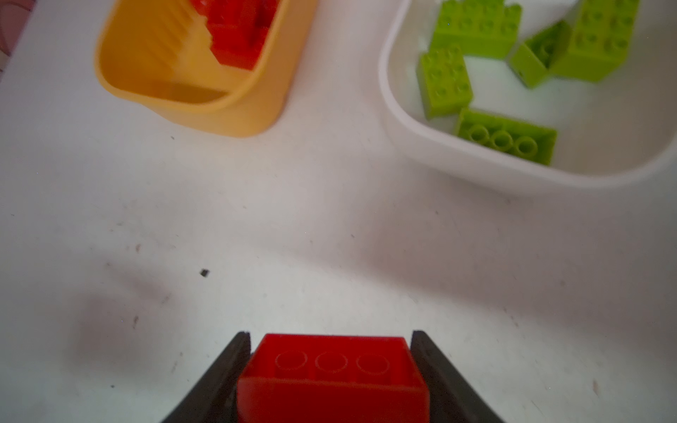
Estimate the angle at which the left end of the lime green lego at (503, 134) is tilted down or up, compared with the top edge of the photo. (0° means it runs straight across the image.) Up by 17°.
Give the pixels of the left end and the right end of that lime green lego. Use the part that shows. (456, 120) and (558, 151)
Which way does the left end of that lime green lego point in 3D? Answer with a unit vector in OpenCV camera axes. (-0.91, -0.37, 0.17)
